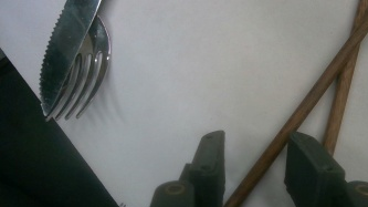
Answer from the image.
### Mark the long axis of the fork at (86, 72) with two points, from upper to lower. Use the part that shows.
(107, 21) and (64, 124)

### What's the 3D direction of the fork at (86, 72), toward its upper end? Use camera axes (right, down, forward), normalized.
[0.34, -0.93, 0.15]

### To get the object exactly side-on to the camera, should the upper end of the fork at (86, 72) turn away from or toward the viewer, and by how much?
Turn it toward the viewer by 7 degrees.

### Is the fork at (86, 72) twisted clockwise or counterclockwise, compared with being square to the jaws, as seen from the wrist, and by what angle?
CW by 20 degrees.

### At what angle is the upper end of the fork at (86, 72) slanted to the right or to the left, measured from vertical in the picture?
Right by 22 degrees.

